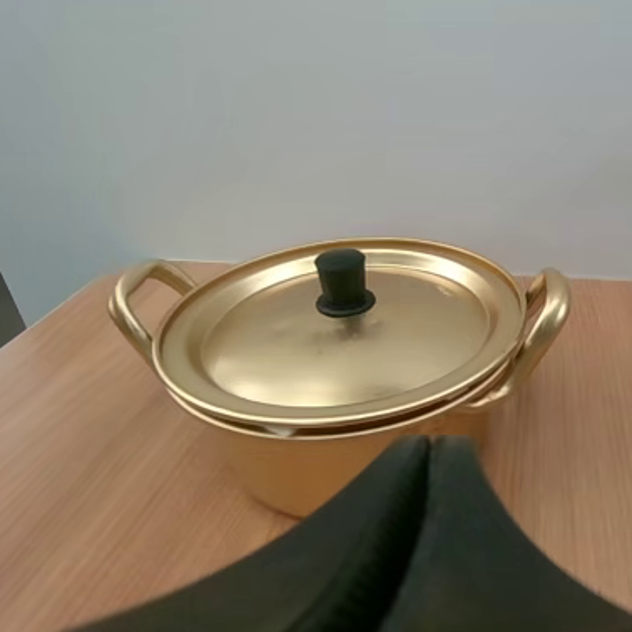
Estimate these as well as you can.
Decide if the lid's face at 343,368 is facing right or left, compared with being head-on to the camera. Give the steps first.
Normal (right, down, forward): (-0.14, -0.87, -0.48)
Result: Left.
